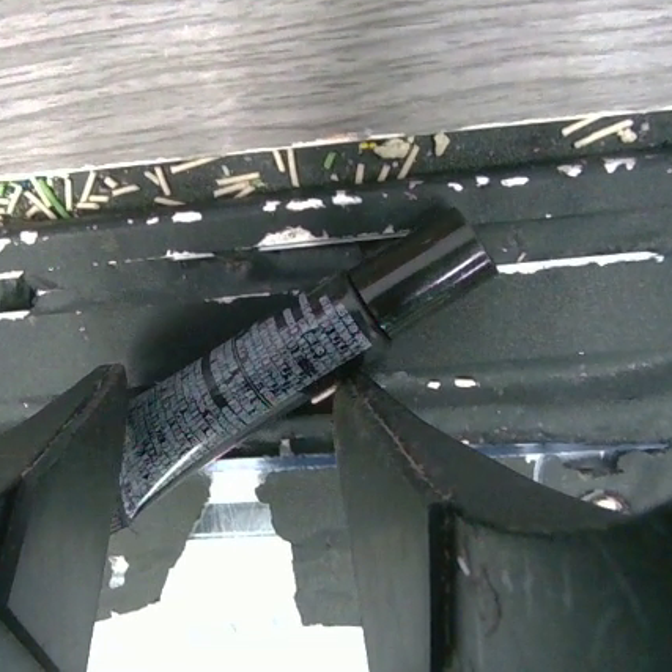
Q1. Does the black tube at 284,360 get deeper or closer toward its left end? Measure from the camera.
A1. deeper

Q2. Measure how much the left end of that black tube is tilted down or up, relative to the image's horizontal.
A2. down by 34°

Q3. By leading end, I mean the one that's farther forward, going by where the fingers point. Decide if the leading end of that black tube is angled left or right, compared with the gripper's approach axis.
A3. right

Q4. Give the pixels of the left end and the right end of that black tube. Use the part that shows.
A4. 95,486 and 474,234

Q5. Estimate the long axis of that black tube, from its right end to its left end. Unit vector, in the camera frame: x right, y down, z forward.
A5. (-0.83, 0.55, 0.09)

